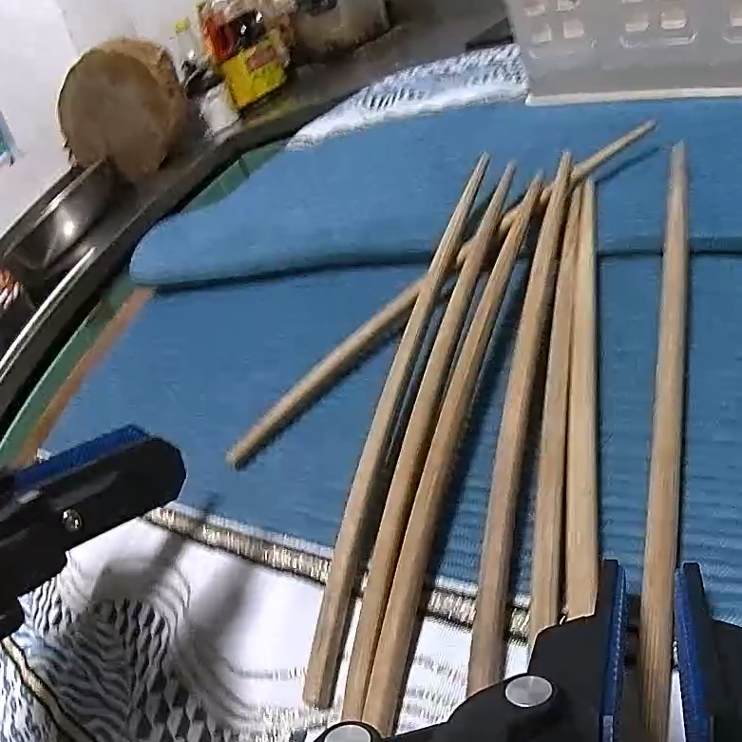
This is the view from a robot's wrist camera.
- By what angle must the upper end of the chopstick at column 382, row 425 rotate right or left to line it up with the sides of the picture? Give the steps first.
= Ends: upper column 488, row 156; lower column 318, row 707
Result: turn it left by 17 deg
